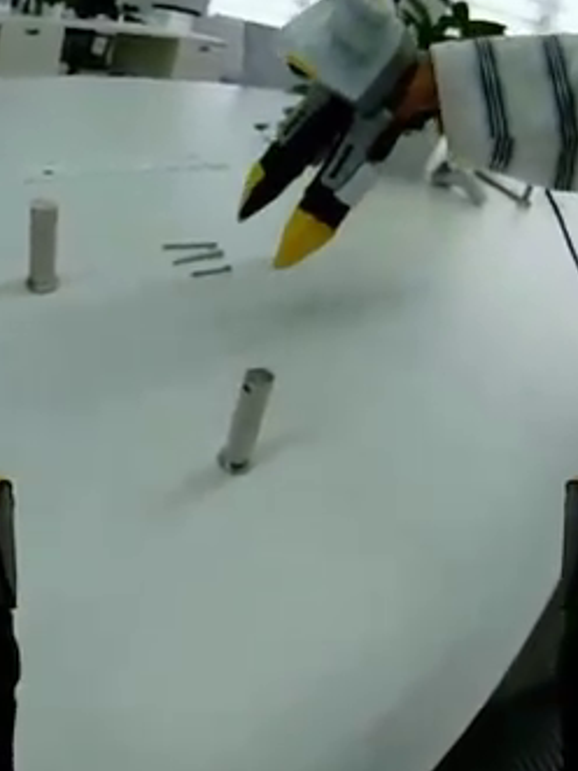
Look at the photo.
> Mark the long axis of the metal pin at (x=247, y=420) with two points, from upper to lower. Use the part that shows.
(x=262, y=367) and (x=231, y=473)
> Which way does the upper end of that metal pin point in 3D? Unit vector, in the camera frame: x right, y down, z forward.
[0.24, -0.73, -0.64]
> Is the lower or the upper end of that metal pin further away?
Lower
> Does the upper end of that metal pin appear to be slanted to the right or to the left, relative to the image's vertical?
Right
